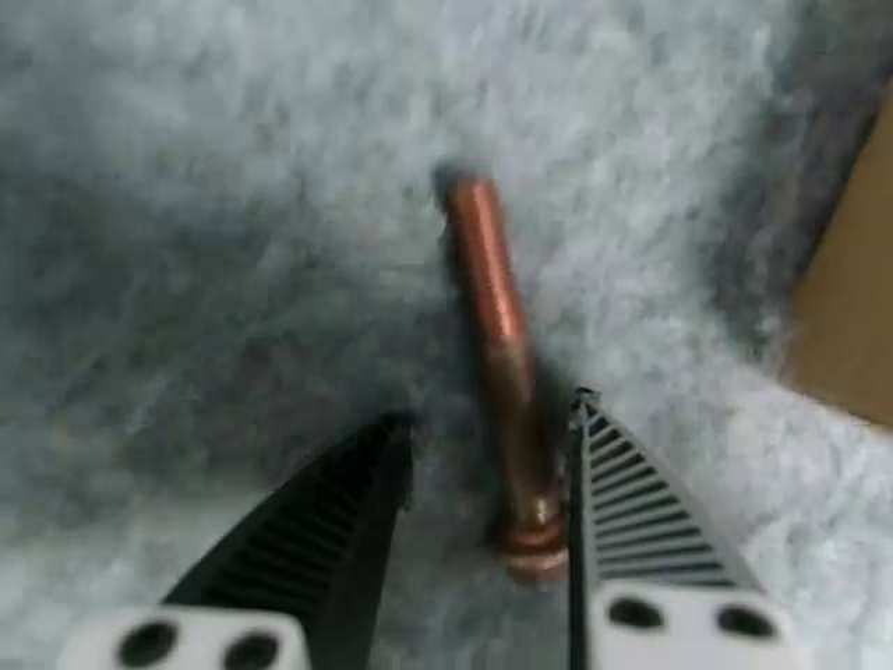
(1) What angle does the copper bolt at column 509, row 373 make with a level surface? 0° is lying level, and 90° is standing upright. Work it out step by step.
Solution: Ends: upper column 472, row 178; lower column 548, row 579
Axis, lower to upper (right, down, forward): (-0.20, -0.97, -0.16)
Up: (0.22, 0.12, -0.97)
Result: 1 degree.
